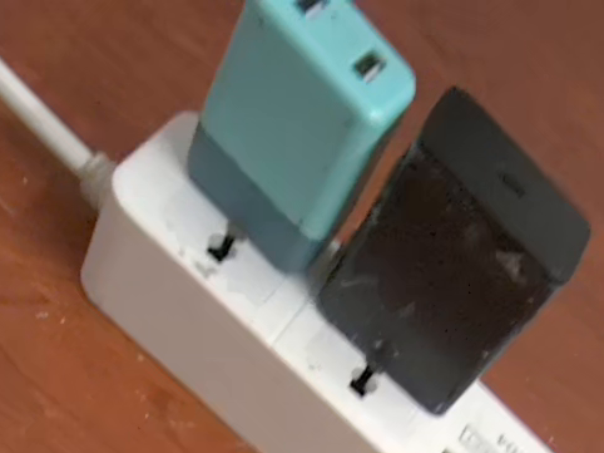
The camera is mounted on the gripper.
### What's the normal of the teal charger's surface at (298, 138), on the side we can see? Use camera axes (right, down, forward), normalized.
(-0.39, 0.30, -0.87)

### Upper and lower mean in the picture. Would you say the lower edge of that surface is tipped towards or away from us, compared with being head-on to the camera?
away

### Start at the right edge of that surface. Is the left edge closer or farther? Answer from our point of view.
farther

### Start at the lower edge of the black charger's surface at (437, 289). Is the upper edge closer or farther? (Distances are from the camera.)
closer

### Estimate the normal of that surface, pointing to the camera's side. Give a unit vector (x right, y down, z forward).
(-0.35, 0.34, -0.87)

